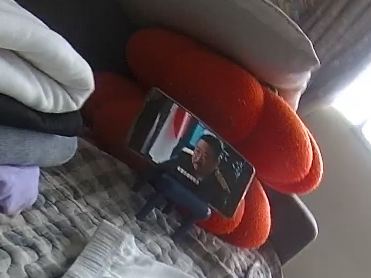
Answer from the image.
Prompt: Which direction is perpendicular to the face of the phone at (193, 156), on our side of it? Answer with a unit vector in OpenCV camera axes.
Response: [0.55, -0.03, -0.83]

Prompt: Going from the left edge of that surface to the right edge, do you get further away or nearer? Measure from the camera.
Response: Further away.

